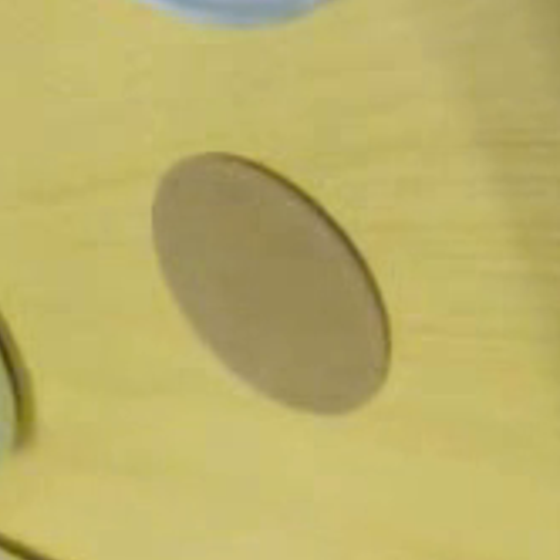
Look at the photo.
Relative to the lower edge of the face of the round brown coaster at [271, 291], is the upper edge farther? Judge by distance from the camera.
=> no
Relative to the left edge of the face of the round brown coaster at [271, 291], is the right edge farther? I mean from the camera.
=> no
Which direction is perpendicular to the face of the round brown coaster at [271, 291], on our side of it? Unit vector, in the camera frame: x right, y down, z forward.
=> x=-0.71, y=0.46, z=-0.53
